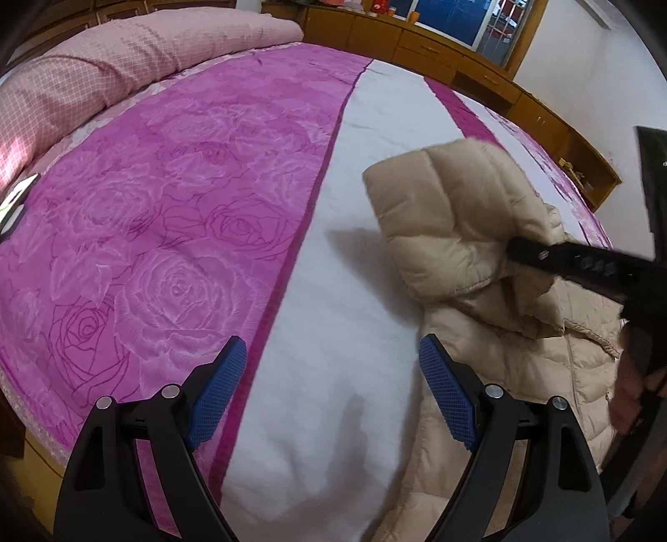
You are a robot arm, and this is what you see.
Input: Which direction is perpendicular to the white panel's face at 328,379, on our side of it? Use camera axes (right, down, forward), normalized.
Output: (0.25, -0.57, -0.78)
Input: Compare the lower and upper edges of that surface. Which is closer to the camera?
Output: Lower.
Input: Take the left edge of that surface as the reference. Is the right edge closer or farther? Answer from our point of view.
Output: Farther.
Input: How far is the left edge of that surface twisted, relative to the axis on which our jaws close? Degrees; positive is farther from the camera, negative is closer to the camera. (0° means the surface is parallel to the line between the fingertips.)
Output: -14
